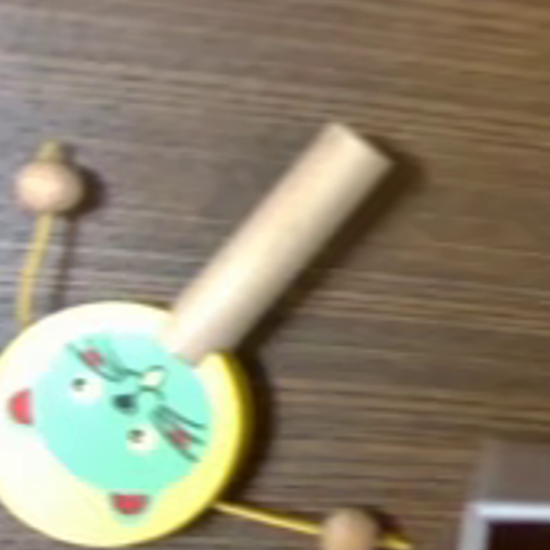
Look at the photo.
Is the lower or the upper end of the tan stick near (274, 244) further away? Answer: lower
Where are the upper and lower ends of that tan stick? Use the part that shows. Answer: (364, 142) and (179, 353)
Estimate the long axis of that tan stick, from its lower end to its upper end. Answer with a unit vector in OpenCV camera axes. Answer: [0.61, -0.77, -0.18]
